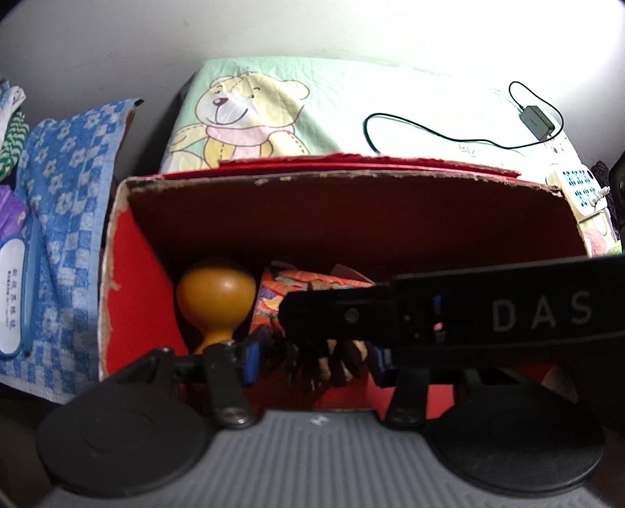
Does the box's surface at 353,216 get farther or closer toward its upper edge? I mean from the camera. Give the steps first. Normal (right, down, forward): x=0.13, y=0.90, z=-0.42
Result: closer
